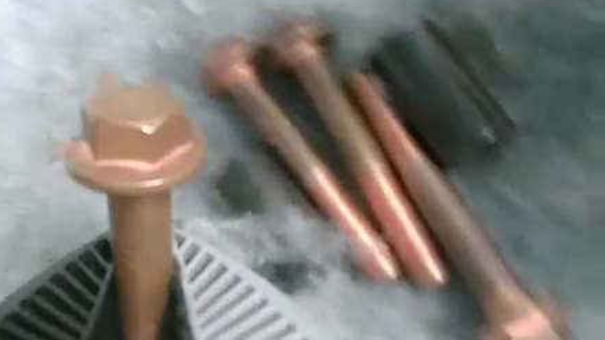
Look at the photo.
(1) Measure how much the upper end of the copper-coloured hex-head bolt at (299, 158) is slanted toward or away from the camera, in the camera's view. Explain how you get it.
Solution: Ends: upper (211, 47); lower (395, 277)
Axis, lower to upper (right, down, forward): [-0.59, -0.77, 0.24]
Result: 16° away
